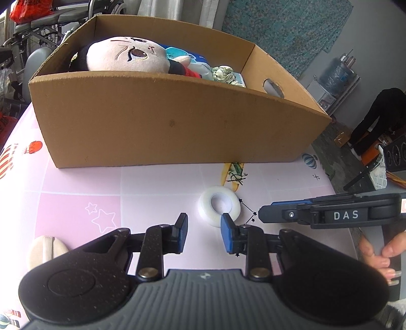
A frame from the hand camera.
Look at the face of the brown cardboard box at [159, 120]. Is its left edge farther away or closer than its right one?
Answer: closer
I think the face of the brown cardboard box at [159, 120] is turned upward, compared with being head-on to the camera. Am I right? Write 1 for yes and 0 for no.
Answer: 0
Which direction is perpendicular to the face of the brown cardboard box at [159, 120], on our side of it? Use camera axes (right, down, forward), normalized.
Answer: (0.25, 0.80, -0.54)
